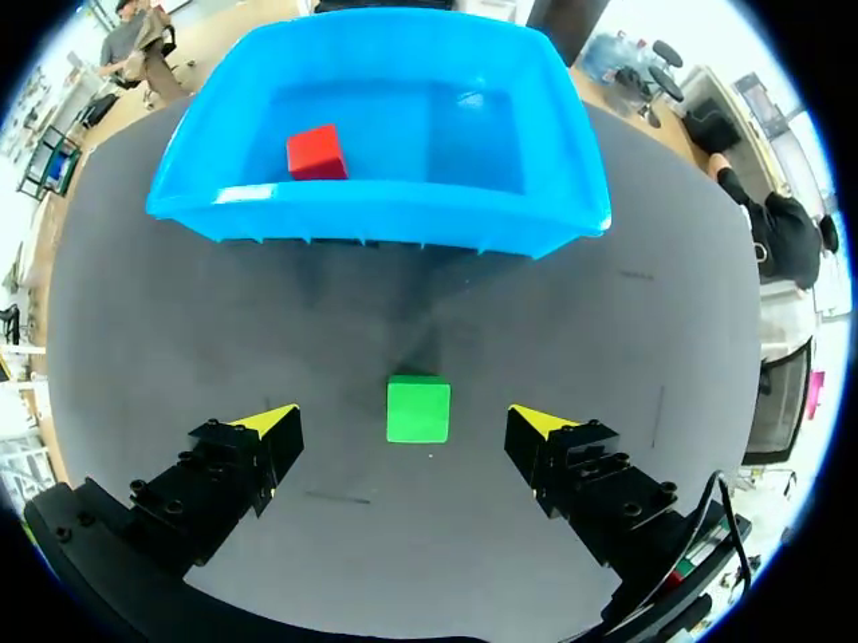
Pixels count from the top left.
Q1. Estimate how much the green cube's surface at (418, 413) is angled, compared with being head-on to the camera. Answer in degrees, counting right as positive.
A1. 5

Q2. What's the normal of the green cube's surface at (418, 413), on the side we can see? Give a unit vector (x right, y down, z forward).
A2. [0.12, -0.07, -0.99]

